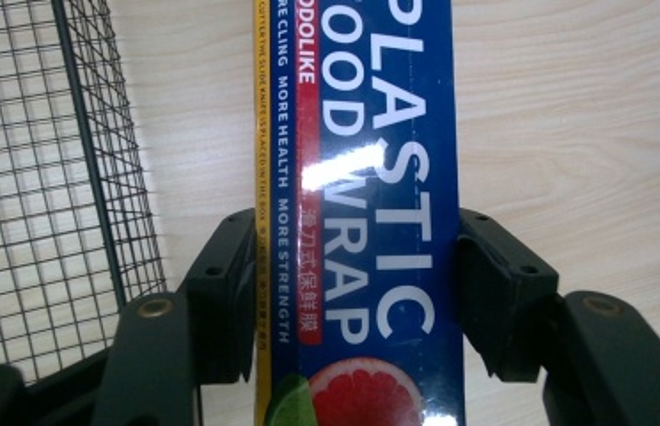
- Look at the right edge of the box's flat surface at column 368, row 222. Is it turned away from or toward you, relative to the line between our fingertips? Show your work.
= Normal (right, down, forward): [0.23, -0.12, -0.97]
Line between the fingertips: [1.00, 0.00, 0.03]
Result: away
